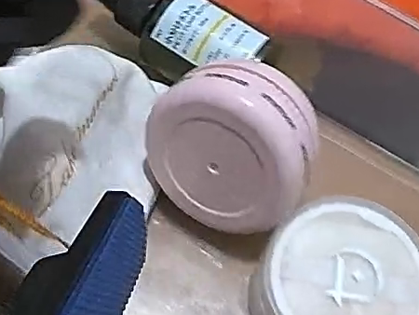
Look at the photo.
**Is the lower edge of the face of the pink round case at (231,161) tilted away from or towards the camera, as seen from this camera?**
away from the camera

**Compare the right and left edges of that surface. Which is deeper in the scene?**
the left edge

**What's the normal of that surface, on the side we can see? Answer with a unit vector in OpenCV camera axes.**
x=-0.44, y=0.49, z=-0.75

